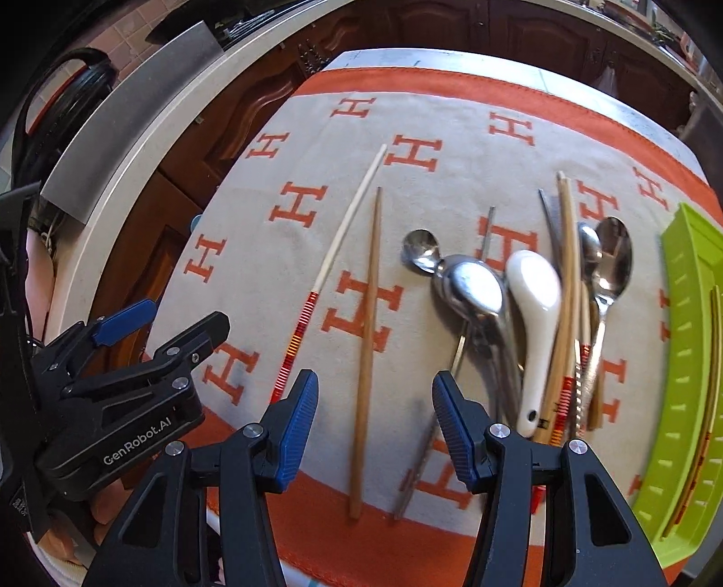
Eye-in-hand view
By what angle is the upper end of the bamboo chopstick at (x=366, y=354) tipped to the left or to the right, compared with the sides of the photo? 4° right
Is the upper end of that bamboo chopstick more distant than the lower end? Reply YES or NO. YES
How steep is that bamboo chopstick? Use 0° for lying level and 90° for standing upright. 0°
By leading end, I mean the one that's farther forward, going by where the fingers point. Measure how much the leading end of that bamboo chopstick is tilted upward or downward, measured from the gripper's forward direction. 60° up
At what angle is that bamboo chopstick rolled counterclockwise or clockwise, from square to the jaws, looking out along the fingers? 5° CW
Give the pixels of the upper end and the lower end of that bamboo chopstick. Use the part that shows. (x=380, y=187) and (x=354, y=519)
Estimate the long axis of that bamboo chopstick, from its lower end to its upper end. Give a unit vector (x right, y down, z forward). x=0.09, y=-0.94, z=0.32
